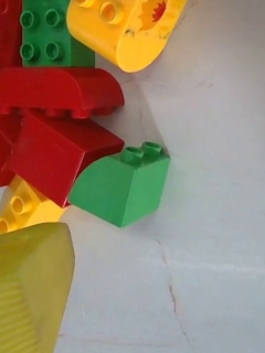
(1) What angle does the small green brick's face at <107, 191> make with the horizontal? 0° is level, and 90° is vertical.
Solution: 1°.
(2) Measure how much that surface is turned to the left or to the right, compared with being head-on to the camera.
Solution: 37° left.
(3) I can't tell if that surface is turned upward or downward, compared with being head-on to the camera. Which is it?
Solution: Down.
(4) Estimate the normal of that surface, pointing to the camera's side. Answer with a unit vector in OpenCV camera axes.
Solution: (-0.55, 0.19, -0.81)
